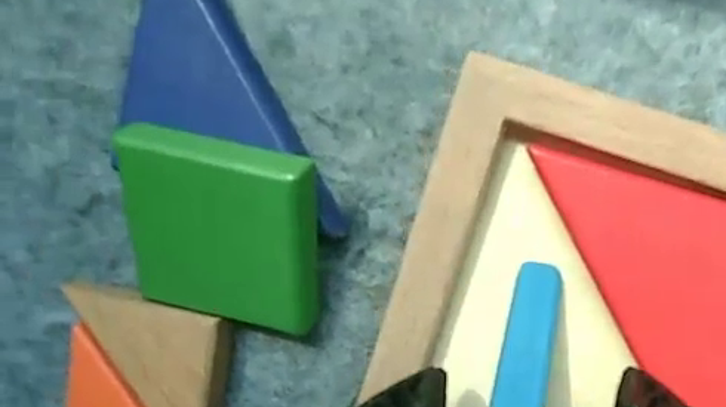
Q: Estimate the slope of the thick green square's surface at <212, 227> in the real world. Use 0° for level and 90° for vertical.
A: 22°
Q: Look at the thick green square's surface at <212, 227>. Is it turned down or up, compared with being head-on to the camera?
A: down
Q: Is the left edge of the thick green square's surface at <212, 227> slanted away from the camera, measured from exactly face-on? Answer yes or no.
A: yes
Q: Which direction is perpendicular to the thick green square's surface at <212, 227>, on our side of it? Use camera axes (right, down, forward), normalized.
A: [-0.36, 0.39, -0.85]
